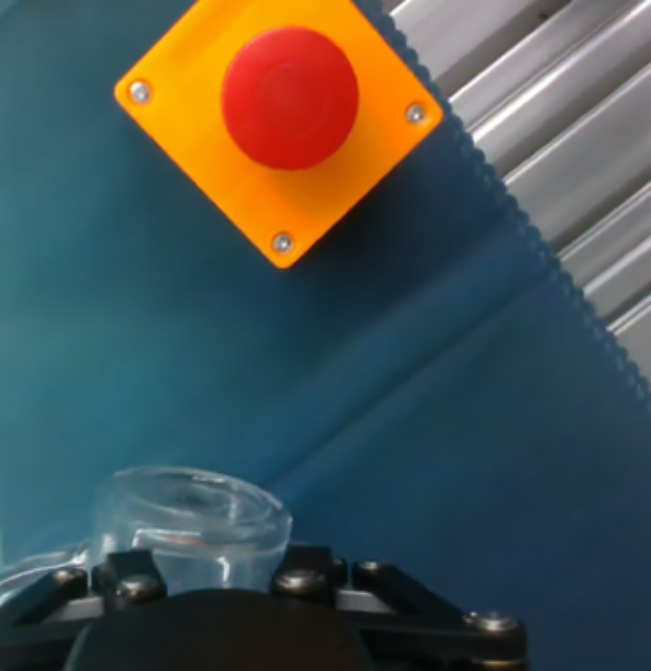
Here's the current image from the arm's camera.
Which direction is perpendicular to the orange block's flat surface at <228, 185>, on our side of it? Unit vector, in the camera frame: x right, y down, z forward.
(0.17, 0.21, -0.96)
